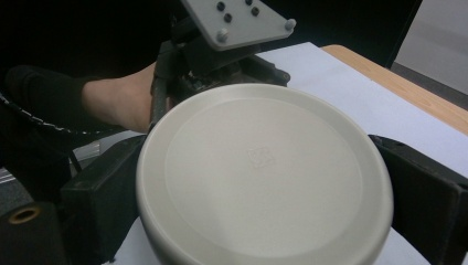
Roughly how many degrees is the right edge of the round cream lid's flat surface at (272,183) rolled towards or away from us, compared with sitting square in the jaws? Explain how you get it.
Normal (right, down, forward): (0.03, -0.65, -0.76)
Line between the fingertips: (1.00, 0.01, 0.01)
Result: 1° away from us

